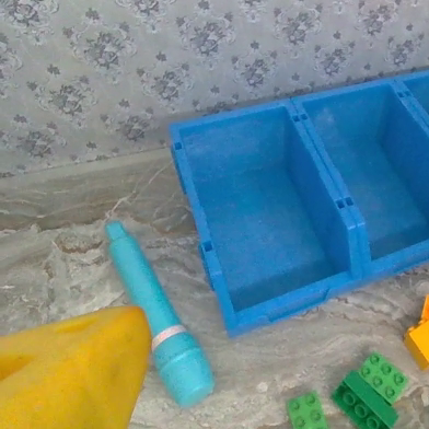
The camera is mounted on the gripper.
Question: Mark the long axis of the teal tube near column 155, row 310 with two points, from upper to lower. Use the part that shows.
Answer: column 111, row 222 and column 201, row 400

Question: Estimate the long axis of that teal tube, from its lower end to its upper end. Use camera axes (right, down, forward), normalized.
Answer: x=-0.45, y=-0.67, z=0.60

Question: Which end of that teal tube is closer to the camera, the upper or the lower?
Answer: lower

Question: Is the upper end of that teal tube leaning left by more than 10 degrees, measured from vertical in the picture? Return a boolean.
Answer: true

